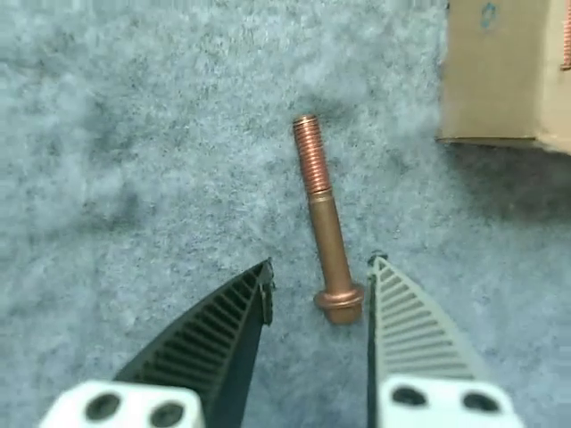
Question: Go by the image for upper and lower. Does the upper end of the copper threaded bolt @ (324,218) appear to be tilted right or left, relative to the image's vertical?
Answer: Left

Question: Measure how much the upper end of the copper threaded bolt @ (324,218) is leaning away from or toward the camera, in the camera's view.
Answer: 8 deg toward the camera

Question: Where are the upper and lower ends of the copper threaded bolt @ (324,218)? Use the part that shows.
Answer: (303,115) and (346,323)

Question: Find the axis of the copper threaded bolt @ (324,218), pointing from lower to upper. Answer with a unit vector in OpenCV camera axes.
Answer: (-0.21, -0.97, -0.09)

